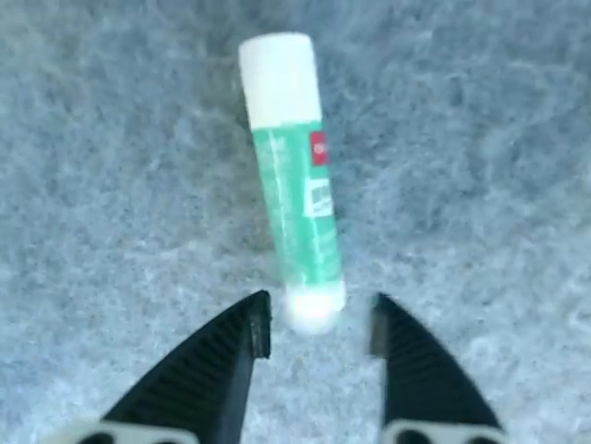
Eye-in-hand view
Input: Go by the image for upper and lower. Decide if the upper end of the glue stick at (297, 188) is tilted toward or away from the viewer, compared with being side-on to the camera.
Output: toward
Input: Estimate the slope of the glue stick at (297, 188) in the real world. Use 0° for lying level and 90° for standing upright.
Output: 1 degree
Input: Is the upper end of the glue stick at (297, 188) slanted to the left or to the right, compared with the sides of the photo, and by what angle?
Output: left by 10 degrees
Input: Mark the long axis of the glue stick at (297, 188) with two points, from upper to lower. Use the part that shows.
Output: (271, 34) and (321, 332)
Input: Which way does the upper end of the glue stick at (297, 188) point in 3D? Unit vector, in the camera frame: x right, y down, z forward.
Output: x=-0.16, y=-0.92, z=-0.37
